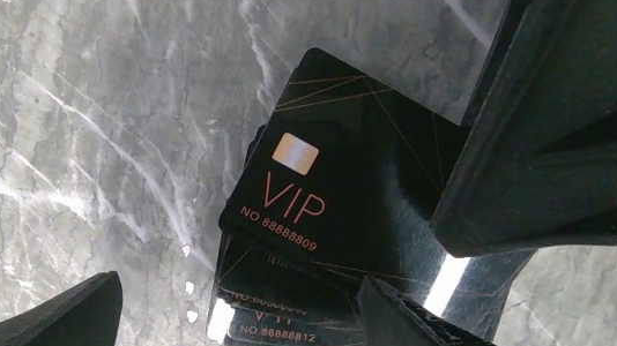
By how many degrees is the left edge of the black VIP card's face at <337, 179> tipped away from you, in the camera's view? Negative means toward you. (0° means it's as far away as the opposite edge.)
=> -7
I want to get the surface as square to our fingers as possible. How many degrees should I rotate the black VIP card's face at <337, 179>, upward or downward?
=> turn it 40° downward
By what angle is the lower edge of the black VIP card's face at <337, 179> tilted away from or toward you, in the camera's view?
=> 5° away from me
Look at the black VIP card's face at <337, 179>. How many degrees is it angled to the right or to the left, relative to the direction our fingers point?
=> 2° to the left
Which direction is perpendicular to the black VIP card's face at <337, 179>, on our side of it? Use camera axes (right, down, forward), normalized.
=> [0.07, 0.08, -0.99]
